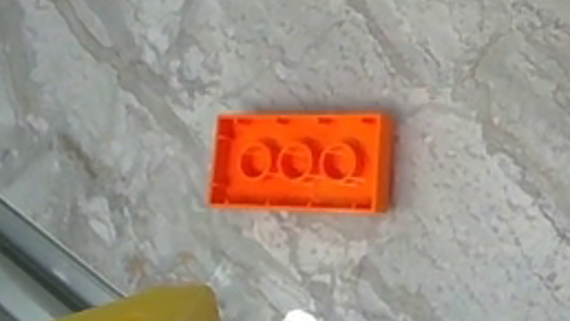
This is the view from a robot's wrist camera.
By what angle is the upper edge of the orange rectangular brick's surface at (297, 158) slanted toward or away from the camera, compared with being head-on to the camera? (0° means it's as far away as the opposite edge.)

away from the camera by 6 degrees

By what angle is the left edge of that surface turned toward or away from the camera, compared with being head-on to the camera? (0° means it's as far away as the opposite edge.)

away from the camera by 33 degrees

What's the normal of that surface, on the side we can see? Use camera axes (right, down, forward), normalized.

x=-0.55, y=-0.08, z=-0.83

